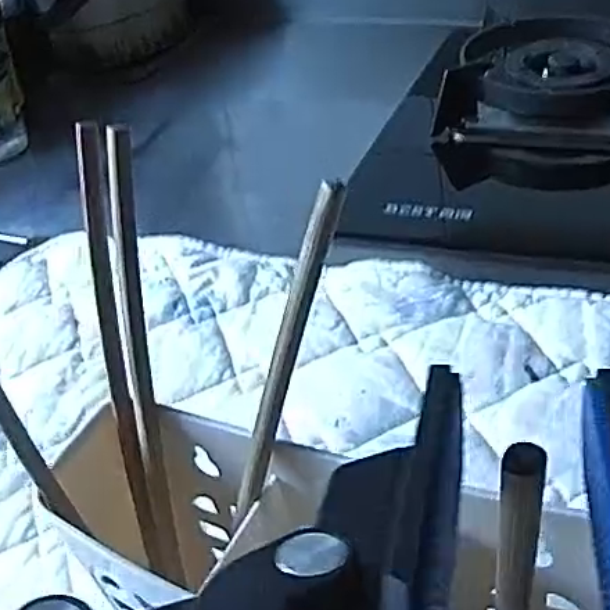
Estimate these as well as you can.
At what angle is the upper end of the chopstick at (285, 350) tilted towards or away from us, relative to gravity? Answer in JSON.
{"direction": "away", "degrees": 5}
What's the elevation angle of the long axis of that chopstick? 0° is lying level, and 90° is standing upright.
63°
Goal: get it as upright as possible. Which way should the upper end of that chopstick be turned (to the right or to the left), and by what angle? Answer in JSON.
{"turn": "left", "degrees": 26}
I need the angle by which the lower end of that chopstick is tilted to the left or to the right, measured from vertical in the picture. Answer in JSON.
{"direction": "left", "degrees": 15}
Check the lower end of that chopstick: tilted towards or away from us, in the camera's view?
away
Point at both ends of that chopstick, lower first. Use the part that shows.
(242, 521) and (334, 179)
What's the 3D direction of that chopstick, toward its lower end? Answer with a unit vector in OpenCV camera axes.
x=-0.25, y=0.85, z=0.46
